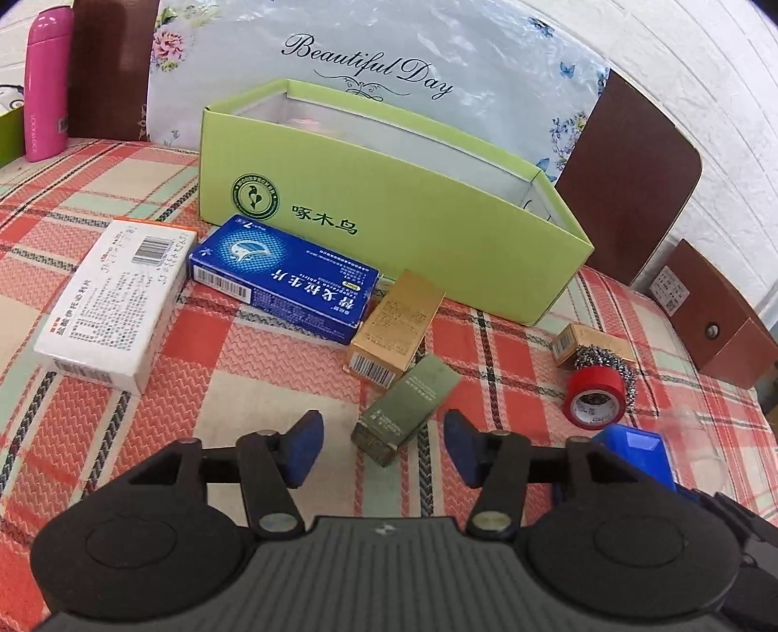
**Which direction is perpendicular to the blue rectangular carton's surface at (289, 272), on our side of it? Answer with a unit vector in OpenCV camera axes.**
x=0.33, y=-0.65, z=-0.69

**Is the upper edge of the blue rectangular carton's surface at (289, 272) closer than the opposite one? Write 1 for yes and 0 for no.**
0

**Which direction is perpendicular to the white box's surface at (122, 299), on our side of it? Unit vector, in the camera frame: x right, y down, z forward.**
x=0.36, y=-0.64, z=-0.68

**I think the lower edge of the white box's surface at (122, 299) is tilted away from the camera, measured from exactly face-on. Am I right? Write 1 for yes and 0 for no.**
0

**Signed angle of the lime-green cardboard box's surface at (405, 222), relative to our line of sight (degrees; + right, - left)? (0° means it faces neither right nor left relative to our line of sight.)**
-5

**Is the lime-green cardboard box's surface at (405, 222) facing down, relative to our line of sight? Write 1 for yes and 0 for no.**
1

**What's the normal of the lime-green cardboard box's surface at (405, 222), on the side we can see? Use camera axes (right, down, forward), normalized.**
x=-0.12, y=0.69, z=-0.71

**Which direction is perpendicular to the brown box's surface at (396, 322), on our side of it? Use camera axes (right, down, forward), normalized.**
x=0.32, y=-0.67, z=-0.67

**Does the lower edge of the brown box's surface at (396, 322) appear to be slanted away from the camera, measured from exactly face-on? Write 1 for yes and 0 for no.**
0

